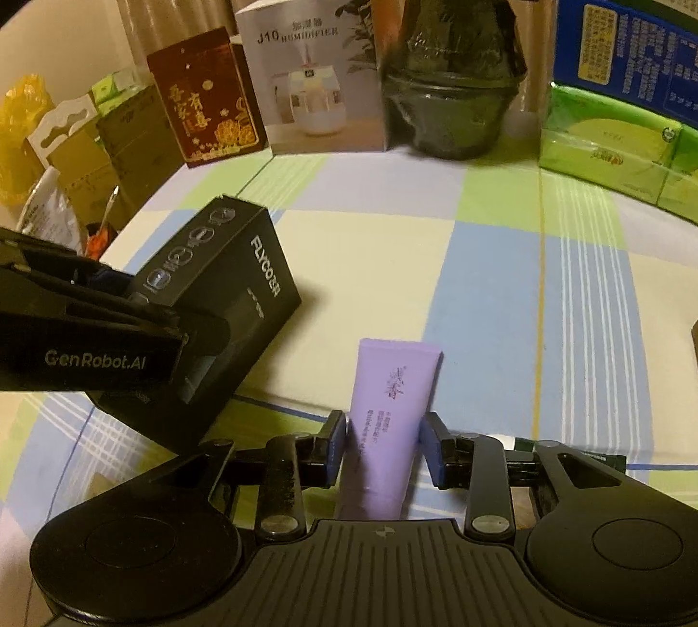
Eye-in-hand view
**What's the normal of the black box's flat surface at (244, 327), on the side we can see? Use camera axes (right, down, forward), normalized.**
x=0.85, y=0.31, z=-0.43

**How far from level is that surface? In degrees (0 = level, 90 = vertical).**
90 degrees

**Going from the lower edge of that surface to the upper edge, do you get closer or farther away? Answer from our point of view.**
Closer

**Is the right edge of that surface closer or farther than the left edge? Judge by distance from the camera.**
Farther

